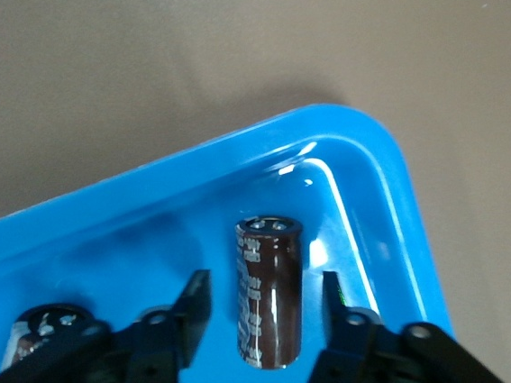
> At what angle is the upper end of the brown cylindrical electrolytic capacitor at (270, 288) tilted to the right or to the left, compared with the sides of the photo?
1° to the right
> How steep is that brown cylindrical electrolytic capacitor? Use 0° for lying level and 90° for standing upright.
5°
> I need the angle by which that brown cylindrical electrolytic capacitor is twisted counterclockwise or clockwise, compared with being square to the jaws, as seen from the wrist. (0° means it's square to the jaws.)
2° clockwise
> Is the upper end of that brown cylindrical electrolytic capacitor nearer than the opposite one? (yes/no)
Yes
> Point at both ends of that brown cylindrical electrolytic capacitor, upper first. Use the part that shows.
(271, 216) and (269, 369)
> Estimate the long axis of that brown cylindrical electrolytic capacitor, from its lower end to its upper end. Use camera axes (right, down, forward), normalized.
(0.01, -0.99, -0.12)
